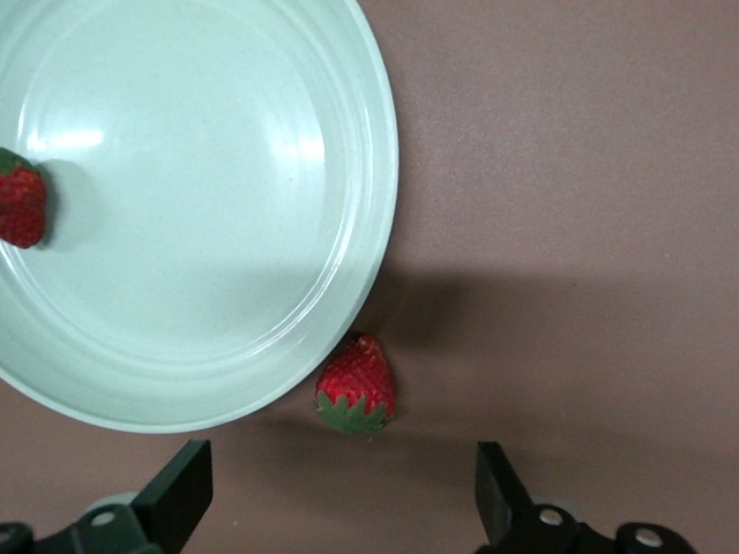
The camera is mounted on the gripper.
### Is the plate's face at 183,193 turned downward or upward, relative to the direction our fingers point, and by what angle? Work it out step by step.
Normal (right, down, forward): [-0.15, 0.11, -0.98]
Fingers: [0.01, -0.08, 1.00]
Result: down by 2 deg

